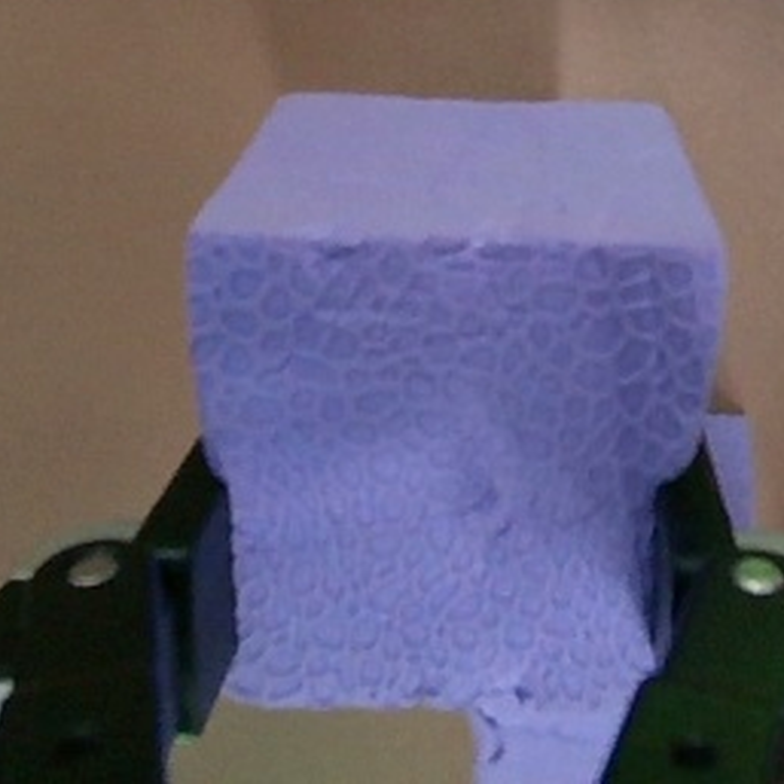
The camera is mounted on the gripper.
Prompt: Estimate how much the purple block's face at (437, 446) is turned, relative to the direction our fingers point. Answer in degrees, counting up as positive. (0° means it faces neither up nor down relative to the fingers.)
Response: -8

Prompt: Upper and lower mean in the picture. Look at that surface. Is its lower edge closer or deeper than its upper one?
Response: Deeper

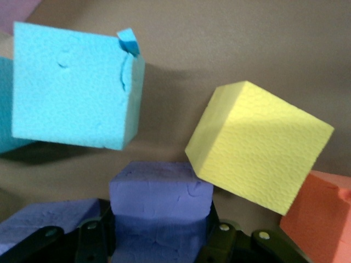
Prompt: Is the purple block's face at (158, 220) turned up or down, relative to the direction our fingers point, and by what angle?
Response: Down by 3°

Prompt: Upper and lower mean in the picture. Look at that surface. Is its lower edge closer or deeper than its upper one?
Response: Deeper

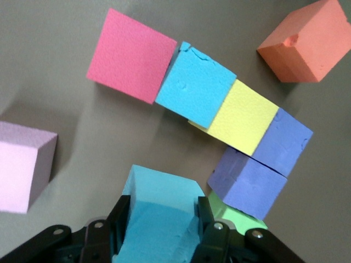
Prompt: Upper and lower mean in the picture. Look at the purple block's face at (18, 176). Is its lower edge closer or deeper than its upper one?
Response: Deeper

